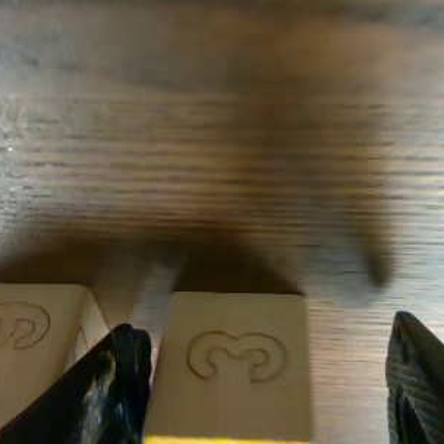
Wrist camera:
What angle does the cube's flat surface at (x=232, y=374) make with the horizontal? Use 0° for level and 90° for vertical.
88 degrees
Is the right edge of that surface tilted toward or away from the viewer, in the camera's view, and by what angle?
away by 2 degrees
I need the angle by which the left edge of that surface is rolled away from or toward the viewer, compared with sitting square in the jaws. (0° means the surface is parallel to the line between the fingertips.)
toward by 3 degrees
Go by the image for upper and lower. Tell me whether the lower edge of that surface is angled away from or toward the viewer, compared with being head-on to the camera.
toward
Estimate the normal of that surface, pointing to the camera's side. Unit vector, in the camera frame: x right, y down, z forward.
x=0.02, y=-0.66, z=-0.75
